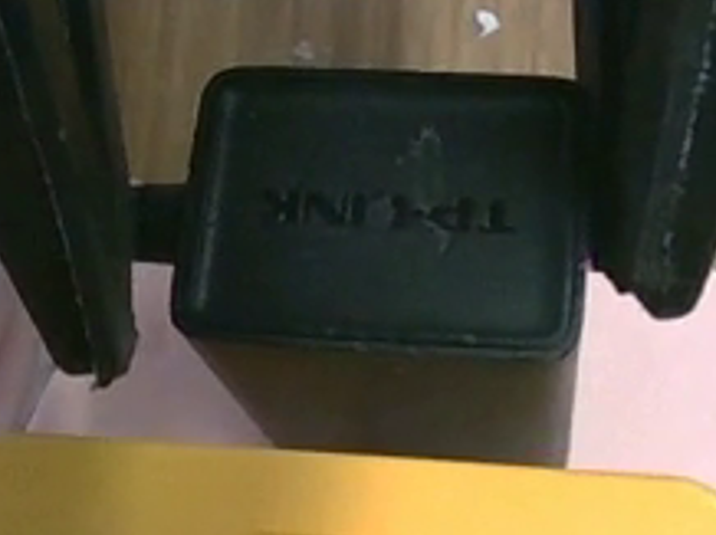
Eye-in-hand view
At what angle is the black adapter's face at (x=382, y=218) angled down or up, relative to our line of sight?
up by 23°

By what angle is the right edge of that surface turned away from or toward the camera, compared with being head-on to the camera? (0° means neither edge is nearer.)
toward by 5°

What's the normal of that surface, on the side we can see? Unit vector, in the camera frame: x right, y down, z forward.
[-0.11, -0.35, -0.93]

